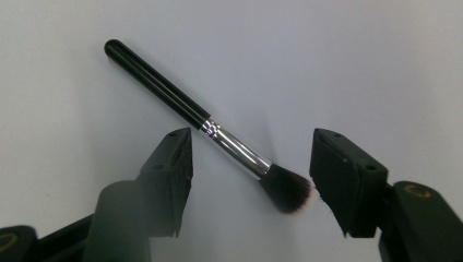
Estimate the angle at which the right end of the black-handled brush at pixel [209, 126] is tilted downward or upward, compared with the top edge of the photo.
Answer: down by 39 deg
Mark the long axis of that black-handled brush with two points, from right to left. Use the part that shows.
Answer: [305, 203] and [105, 43]
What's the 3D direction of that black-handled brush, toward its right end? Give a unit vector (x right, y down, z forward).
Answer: [0.78, 0.63, 0.05]
